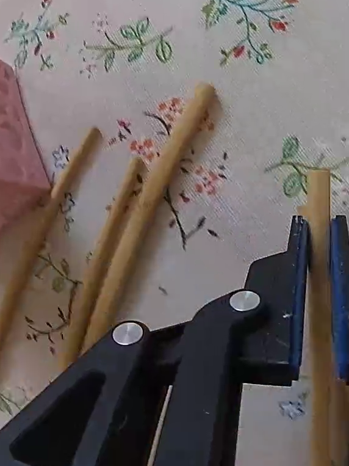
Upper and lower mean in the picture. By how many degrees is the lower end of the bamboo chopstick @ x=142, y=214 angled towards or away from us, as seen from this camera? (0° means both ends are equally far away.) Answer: 13° away.
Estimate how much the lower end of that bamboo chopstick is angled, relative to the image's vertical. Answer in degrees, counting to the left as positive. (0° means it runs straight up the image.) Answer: 24
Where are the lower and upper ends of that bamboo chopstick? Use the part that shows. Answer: x=90, y=348 and x=208, y=83
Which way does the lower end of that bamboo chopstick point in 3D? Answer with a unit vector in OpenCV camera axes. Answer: x=-0.42, y=0.88, z=0.20
